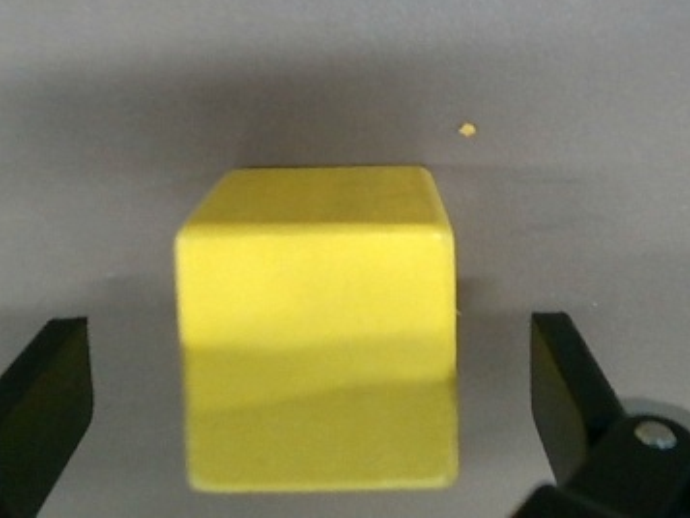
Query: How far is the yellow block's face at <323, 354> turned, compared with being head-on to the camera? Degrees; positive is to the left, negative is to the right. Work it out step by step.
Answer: Normal (right, down, forward): (-0.06, 0.32, -0.95)
Result: 5
